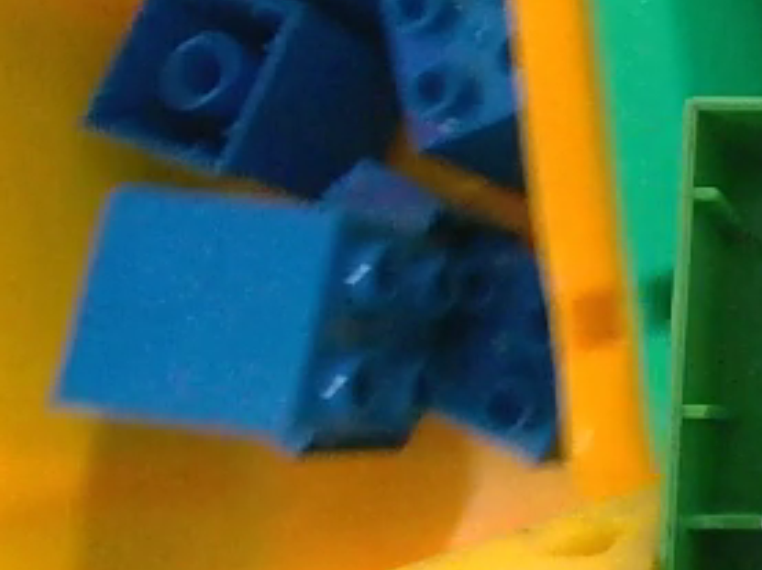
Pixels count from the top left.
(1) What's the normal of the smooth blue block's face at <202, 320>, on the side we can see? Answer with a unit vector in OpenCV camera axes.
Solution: [-0.54, -0.06, -0.84]
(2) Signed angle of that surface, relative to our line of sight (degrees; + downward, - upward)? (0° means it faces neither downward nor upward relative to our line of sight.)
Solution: -3
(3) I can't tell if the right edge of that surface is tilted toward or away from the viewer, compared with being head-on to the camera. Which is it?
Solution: toward
